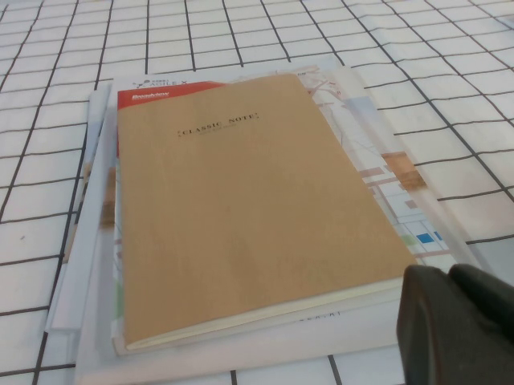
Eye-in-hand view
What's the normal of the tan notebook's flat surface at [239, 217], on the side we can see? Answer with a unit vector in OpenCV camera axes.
(-0.09, -0.75, -0.66)
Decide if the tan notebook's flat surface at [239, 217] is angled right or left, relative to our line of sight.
left
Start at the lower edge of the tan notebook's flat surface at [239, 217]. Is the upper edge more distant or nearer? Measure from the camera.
more distant
